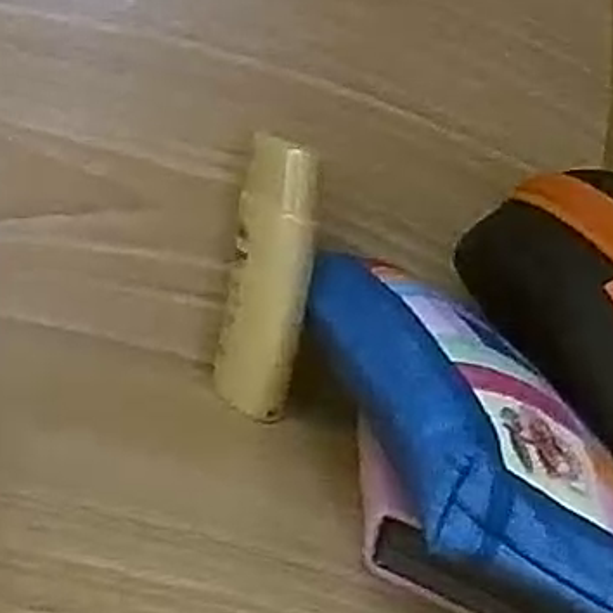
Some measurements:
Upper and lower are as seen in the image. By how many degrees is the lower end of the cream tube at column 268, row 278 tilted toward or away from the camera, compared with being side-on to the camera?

Away from the camera by 12 degrees.

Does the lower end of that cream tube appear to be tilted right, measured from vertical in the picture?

Nope.

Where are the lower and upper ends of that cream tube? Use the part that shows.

column 244, row 417 and column 284, row 138

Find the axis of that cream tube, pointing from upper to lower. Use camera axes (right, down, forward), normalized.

[-0.25, 0.94, 0.22]

